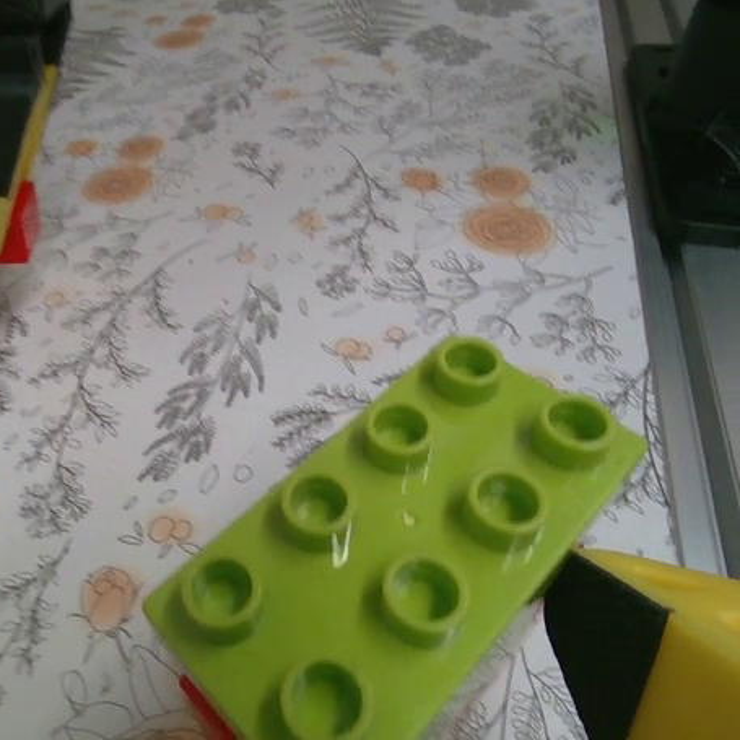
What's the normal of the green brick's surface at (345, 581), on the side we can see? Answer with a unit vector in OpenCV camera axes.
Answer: [0.11, -0.64, -0.76]
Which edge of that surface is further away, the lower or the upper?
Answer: the upper edge
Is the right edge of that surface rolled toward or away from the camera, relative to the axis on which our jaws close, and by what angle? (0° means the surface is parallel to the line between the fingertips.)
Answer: toward the camera by 2°
